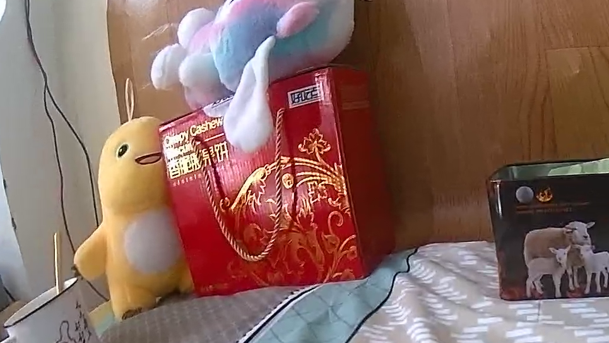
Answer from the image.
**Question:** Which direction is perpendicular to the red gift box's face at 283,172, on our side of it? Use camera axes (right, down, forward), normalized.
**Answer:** (-0.43, 0.15, -0.89)

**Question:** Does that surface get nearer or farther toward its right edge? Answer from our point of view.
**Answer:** Nearer

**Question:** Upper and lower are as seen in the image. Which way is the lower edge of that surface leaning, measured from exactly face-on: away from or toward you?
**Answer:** Away from me

